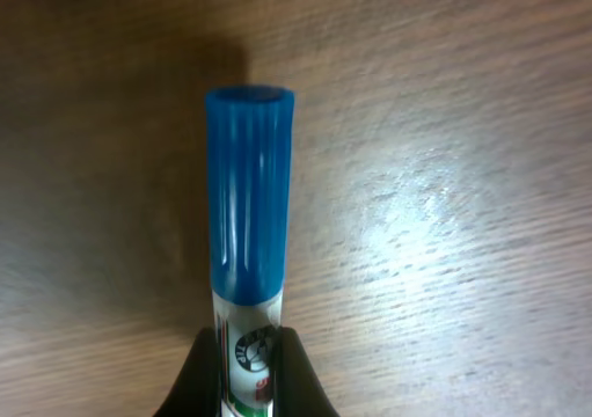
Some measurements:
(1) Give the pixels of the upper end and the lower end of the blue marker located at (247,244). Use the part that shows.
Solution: (251,85) and (243,416)
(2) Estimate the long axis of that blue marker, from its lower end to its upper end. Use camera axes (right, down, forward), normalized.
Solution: (0.07, -0.93, -0.36)
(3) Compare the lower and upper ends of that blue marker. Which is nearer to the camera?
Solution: the upper end
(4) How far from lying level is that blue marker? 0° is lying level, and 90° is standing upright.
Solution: 6°
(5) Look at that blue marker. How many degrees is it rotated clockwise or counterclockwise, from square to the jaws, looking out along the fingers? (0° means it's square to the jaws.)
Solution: clockwise by 1°
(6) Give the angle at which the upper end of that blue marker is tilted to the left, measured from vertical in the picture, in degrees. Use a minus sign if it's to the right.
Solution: -1
